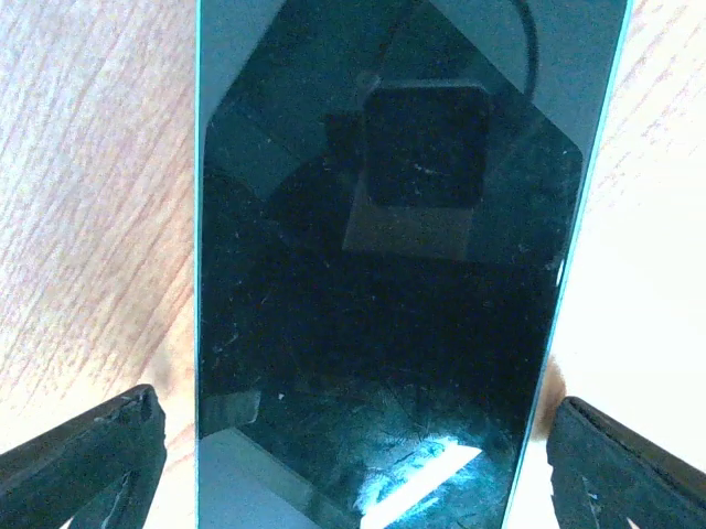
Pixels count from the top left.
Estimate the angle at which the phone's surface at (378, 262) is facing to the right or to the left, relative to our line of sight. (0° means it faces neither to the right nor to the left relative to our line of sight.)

Left by 2°.

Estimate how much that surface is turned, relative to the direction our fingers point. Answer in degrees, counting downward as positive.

-14

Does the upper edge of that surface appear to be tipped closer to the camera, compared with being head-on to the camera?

Yep.

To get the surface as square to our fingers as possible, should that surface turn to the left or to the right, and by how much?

Turn it right by 5°.

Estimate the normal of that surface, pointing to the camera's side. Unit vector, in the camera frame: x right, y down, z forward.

(-0.10, 0.25, -0.96)

